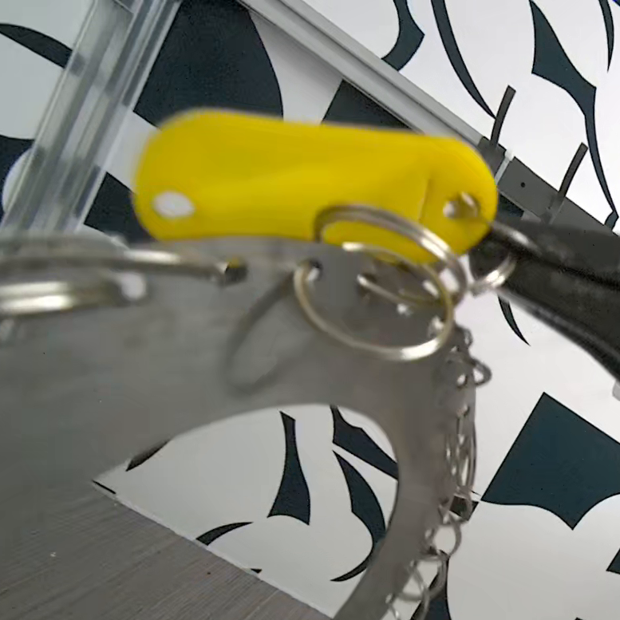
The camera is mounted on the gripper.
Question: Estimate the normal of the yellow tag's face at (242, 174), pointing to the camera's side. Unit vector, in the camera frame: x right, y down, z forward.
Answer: x=-0.32, y=0.03, z=-0.95

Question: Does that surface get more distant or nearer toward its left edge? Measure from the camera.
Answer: more distant

